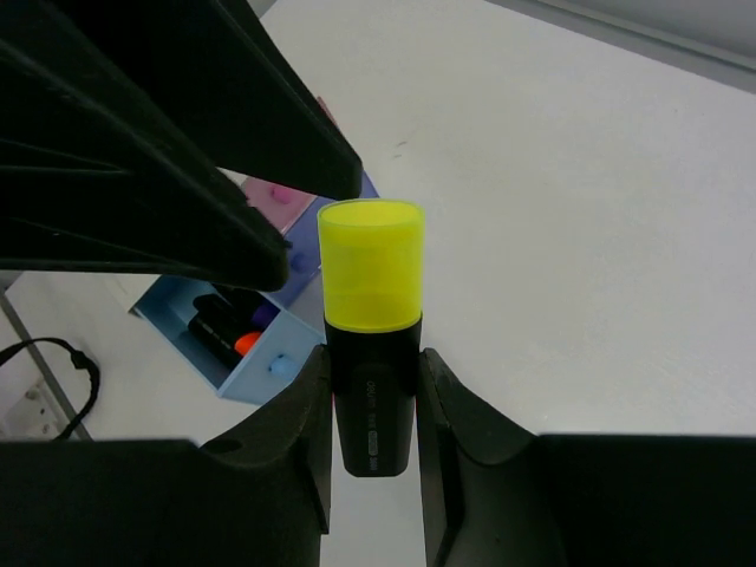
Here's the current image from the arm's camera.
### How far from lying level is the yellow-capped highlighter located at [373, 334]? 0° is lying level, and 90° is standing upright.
47 degrees

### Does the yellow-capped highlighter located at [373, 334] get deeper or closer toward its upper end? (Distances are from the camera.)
closer

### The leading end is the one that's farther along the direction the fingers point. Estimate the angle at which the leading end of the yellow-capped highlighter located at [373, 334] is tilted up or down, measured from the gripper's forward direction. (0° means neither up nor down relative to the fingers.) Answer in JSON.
{"direction": "up", "degrees": 70}

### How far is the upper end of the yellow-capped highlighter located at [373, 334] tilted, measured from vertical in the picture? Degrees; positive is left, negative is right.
1

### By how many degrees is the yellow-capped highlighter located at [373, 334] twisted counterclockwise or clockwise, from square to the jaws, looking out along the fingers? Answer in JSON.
{"direction": "none", "degrees": 0}

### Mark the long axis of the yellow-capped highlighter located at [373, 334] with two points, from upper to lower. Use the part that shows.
[370, 199] and [377, 475]

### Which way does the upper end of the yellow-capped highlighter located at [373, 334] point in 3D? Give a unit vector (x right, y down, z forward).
x=-0.02, y=-0.88, z=-0.47

